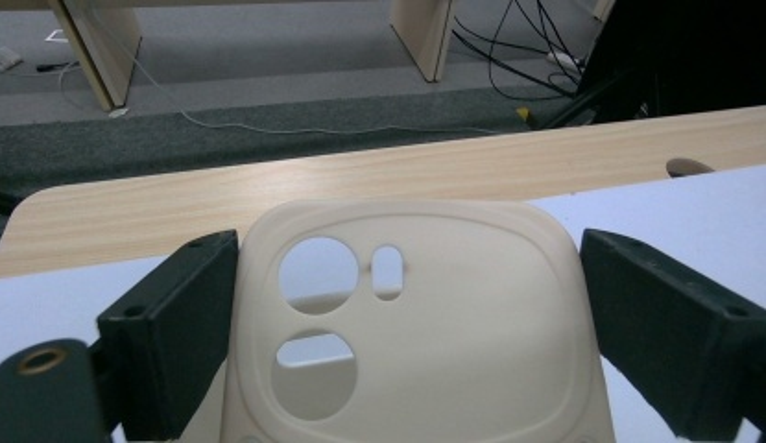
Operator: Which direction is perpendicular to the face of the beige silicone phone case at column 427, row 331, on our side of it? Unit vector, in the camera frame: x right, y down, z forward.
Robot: [0.02, -0.16, -0.99]
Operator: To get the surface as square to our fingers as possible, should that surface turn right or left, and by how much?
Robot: 0°
